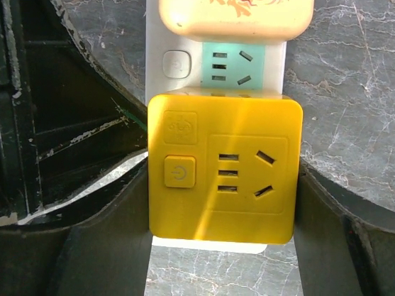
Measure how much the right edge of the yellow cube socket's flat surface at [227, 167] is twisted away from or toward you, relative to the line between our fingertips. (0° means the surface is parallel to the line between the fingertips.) Toward me by 1 degree.
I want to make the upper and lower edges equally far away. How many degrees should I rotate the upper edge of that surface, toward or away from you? Turn it away from me by 17 degrees.
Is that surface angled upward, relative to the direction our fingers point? Yes.
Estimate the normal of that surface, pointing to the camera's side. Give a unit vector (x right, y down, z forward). [-0.11, 0.23, -0.97]
